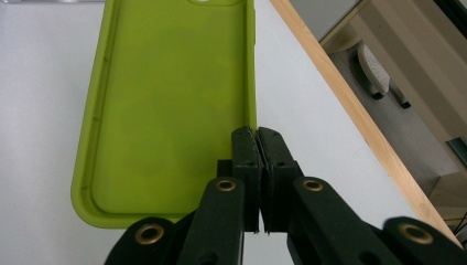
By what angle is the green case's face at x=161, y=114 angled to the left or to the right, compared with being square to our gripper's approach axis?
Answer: Right by 3°
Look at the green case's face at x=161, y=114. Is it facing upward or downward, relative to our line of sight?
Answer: Up
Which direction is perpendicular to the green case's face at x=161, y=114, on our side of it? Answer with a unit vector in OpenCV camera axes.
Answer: [0.05, -0.19, -0.98]
